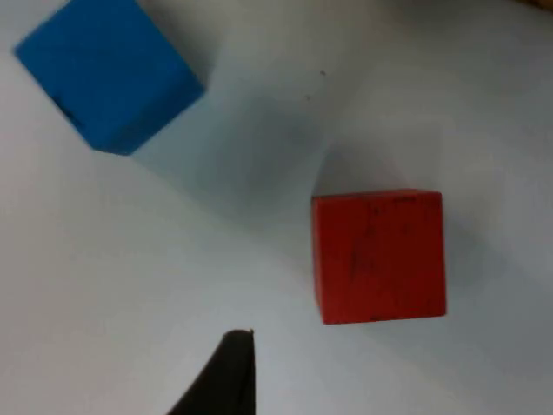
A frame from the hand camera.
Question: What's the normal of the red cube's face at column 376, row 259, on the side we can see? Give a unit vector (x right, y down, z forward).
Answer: (0.01, 0.00, -1.00)

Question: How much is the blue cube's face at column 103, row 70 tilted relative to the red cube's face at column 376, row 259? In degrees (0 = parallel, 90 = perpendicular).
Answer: 0 degrees

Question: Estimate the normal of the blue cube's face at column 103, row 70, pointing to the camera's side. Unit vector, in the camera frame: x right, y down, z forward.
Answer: (0.00, 0.00, -1.00)

